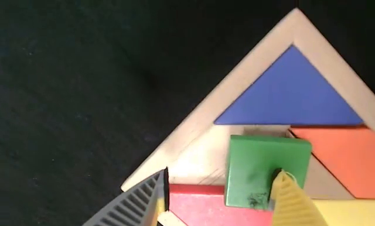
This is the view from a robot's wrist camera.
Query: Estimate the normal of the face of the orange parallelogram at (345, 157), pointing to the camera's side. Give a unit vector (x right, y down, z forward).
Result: x=-0.09, y=0.27, z=-0.96
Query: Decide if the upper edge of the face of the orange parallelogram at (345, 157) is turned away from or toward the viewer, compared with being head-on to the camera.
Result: Toward.
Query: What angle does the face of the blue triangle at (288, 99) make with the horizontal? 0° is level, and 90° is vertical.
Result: 3°.
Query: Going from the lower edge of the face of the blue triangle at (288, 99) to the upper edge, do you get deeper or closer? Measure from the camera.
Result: Closer.
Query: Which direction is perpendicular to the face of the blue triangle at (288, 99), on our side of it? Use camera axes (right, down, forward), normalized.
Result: x=-0.10, y=0.27, z=-0.96
